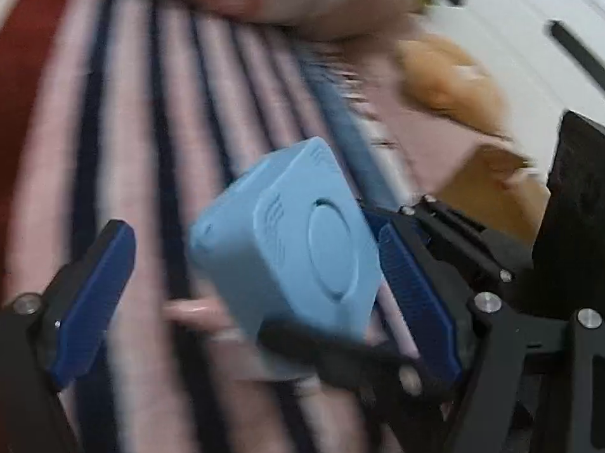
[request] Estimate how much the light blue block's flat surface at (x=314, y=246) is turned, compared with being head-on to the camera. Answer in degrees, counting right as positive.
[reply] 58
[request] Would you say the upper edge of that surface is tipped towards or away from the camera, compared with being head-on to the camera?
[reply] Away.
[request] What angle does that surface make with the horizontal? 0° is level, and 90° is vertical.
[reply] 22°.
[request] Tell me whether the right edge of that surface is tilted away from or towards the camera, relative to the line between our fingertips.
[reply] Away.
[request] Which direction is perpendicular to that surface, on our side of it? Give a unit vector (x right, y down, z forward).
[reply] (0.82, -0.23, -0.53)
